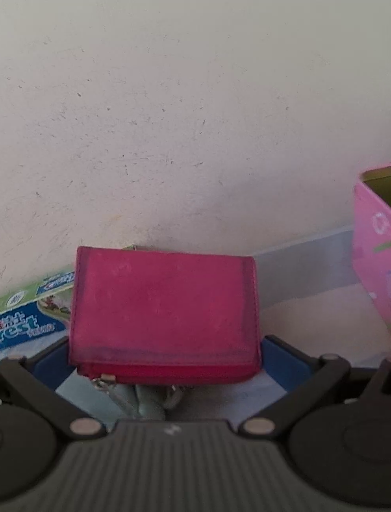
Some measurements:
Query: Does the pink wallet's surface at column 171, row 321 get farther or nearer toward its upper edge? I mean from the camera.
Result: farther
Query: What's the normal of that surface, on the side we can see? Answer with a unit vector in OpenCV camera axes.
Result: [0.15, -0.45, -0.88]
